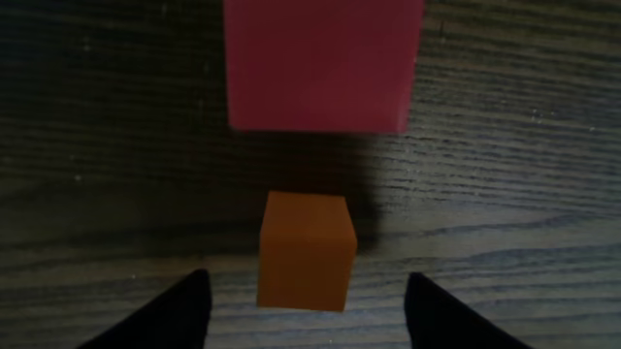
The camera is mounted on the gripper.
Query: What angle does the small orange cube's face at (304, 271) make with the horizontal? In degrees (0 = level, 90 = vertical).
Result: 2 degrees
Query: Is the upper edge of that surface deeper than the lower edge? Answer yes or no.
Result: no
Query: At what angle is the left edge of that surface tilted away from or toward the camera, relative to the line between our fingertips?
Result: toward by 5 degrees
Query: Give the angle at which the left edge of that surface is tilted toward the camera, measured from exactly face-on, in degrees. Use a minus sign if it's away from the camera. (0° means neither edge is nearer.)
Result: 1
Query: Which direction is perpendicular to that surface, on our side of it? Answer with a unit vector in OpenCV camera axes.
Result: x=0.03, y=0.32, z=-0.95
